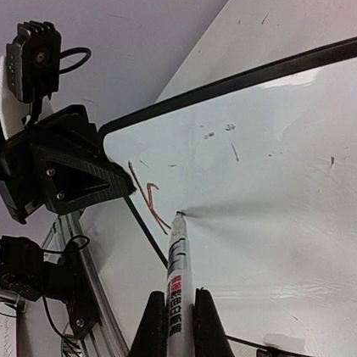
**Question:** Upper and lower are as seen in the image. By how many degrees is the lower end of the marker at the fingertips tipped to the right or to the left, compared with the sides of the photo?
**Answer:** 0°

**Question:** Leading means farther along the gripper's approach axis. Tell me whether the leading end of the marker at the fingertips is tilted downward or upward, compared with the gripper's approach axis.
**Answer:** Down

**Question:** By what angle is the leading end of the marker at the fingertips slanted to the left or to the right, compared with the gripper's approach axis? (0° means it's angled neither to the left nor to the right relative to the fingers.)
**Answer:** 1° left

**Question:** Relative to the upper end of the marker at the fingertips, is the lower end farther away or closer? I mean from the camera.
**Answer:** Closer

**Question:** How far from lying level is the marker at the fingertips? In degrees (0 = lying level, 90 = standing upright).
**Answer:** 27°

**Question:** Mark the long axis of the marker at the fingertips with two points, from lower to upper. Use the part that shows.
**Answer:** (179, 356) and (178, 212)

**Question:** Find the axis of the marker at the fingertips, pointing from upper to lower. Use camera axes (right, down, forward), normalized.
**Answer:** x=0.00, y=0.31, z=-0.95

